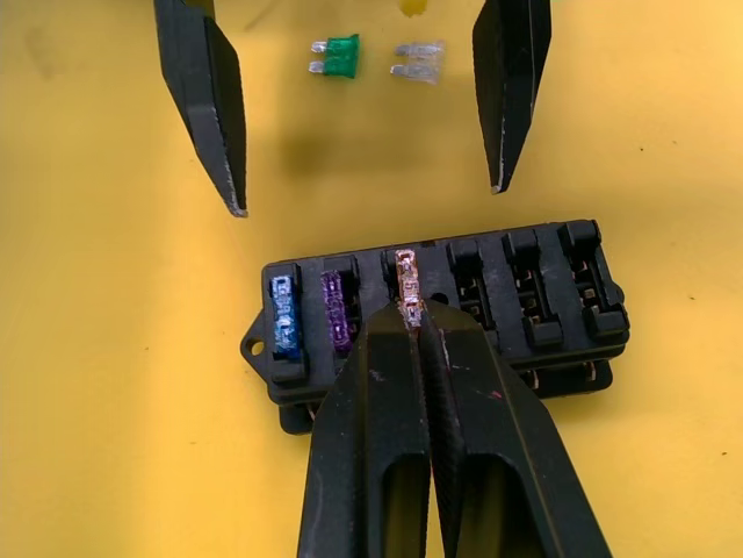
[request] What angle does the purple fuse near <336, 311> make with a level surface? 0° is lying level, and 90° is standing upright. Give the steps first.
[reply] Ends: lower <344, 353>; upper <328, 271>
Axis, upper to lower (right, down, forward): (0.20, 0.94, -0.28)
Up: (-0.01, -0.33, -0.94)
Result: 3 degrees
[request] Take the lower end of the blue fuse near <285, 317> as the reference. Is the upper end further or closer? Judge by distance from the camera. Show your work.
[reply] Ends: upper <281, 275>; lower <289, 359>
Axis, lower to upper (right, down, forward): (-0.18, -0.85, 0.49)
Result: further
